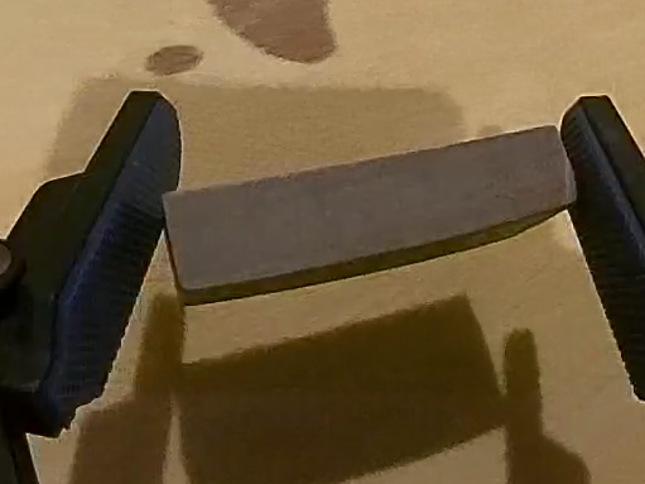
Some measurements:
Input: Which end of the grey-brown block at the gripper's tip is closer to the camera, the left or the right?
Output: The left end
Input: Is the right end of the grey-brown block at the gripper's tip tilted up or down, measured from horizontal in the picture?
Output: Up
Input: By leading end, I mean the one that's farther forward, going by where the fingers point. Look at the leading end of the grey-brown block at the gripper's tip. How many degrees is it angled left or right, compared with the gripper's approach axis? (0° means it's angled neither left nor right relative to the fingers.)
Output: 73 degrees right
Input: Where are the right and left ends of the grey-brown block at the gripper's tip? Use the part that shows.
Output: (570, 164) and (168, 257)
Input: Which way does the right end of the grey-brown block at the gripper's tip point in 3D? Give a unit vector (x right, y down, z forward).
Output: x=0.97, y=-0.22, z=0.14
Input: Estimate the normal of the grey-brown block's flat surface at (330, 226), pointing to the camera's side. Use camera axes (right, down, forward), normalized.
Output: x=0.10, y=-0.15, z=-0.98
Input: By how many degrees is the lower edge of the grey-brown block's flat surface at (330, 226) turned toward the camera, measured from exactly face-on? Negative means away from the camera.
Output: 10
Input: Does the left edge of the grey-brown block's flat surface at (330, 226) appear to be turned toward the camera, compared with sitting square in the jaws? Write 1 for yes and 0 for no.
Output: 1
